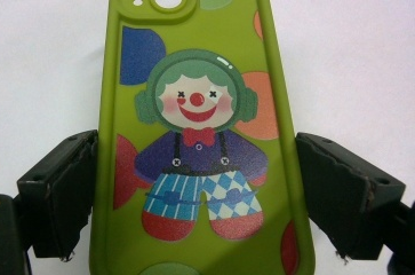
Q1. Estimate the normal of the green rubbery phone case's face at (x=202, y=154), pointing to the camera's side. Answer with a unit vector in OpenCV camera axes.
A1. (0.14, -0.31, -0.94)

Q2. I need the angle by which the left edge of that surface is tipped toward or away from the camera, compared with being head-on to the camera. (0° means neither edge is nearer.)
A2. 8° toward the camera.

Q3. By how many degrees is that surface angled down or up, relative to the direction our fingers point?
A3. 35° up.

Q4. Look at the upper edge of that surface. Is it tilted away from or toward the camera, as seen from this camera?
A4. Away from the camera.

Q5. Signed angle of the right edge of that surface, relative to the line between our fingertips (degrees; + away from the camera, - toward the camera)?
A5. 1

